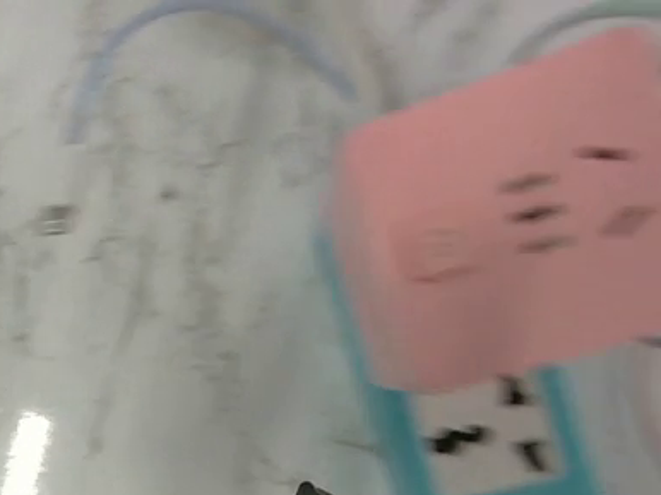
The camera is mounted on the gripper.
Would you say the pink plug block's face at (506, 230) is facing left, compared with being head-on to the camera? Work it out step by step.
Normal (right, down, forward): x=0.08, y=-0.18, z=-0.98
Result: No.

